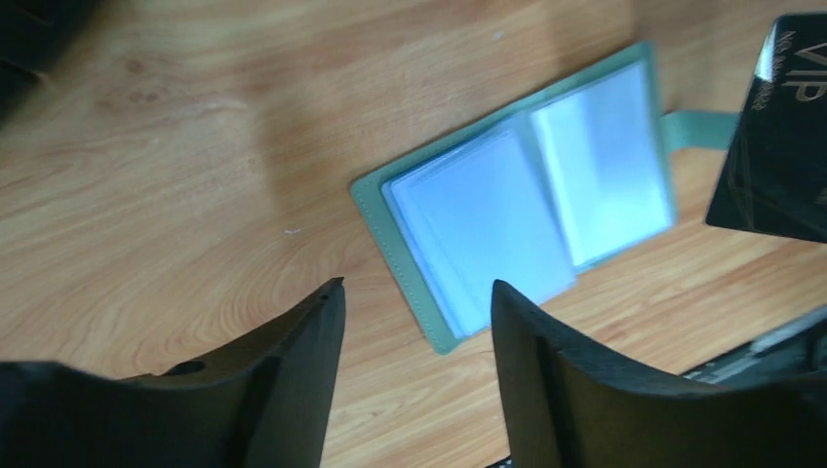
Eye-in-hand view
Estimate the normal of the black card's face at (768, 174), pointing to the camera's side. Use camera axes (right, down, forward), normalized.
x=-0.67, y=0.54, z=-0.51

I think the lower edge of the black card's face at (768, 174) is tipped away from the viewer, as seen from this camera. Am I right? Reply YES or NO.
YES

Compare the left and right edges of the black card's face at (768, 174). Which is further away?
the left edge

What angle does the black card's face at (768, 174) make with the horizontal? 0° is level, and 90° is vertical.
62 degrees

